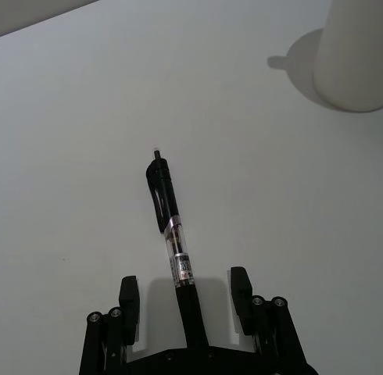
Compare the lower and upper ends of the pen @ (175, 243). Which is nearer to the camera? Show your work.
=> Ends: lower (199, 347); upper (153, 150)
Axis, upper to lower (right, down, forward): x=0.25, y=0.88, z=-0.40
Result: Lower
